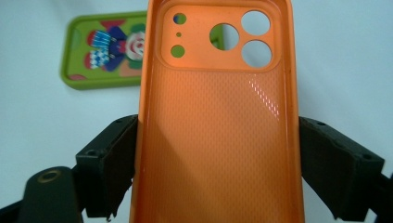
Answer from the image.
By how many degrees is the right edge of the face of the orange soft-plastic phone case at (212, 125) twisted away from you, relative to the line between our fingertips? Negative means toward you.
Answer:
0
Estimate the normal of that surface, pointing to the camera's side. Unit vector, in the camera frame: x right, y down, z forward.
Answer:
(0.01, -0.19, -0.98)
